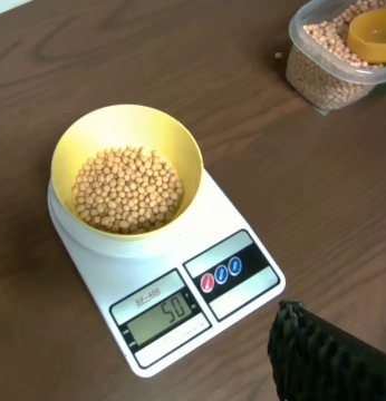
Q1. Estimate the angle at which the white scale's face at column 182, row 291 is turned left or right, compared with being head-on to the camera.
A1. 12 degrees right

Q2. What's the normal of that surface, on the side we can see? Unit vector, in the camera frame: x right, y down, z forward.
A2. [0.23, -0.36, -0.90]

